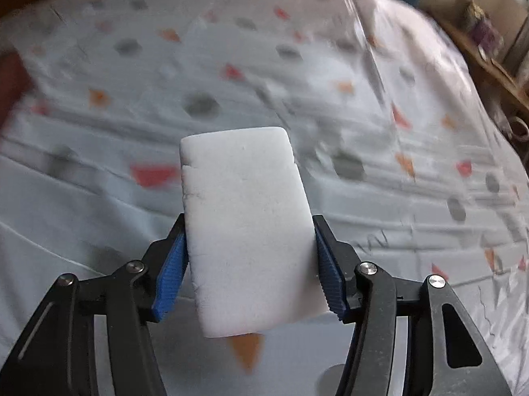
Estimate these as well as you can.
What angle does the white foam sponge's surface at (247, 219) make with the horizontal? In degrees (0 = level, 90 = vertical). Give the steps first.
Normal (right, down, forward): x=0.12, y=-0.34, z=-0.93
Up: x=0.19, y=-0.41, z=-0.89
Result: 6 degrees
